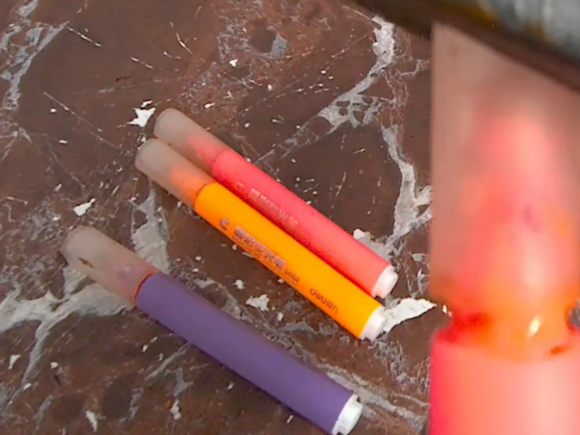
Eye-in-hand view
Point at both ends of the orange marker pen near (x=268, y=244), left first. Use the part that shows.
(x=143, y=145) and (x=382, y=334)
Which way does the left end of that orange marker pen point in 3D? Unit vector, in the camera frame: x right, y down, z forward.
[-0.74, -0.57, 0.36]
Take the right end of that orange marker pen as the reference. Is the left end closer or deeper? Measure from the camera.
deeper
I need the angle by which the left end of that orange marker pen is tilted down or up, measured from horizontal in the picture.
up by 38 degrees
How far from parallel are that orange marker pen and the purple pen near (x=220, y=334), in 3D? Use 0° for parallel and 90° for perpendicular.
5 degrees
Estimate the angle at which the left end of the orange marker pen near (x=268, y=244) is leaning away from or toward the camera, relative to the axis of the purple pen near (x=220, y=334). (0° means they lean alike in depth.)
away from the camera by 2 degrees
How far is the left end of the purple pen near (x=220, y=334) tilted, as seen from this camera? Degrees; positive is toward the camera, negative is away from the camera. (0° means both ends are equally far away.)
-19
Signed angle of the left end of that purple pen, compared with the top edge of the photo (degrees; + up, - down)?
34
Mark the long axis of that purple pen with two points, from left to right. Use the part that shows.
(x=69, y=234) and (x=355, y=424)
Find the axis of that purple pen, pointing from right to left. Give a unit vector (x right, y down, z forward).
[-0.80, -0.51, 0.32]
